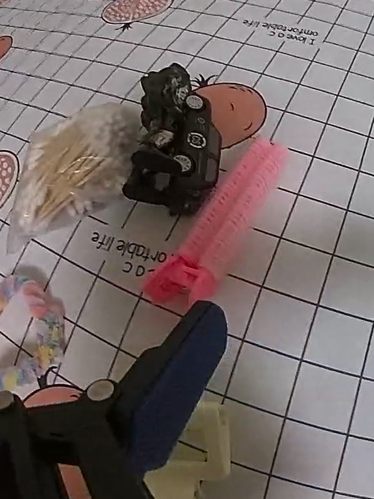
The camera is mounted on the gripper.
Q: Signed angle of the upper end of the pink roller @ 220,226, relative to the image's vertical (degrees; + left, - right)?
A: -32
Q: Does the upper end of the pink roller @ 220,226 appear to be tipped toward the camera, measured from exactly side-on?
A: no
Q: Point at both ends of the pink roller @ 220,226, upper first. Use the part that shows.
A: 277,142 and 167,314
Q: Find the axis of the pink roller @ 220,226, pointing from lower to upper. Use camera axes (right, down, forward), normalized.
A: x=0.54, y=-0.80, z=0.26
